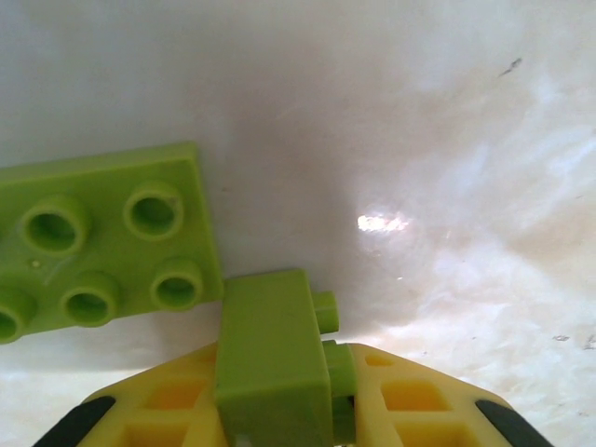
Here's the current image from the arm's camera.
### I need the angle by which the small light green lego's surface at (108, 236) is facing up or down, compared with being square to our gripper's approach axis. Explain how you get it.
Normal (right, down, forward): x=0.17, y=0.38, z=-0.91
Fingers: x=-0.01, y=-0.43, z=0.90
Result: 3 degrees up

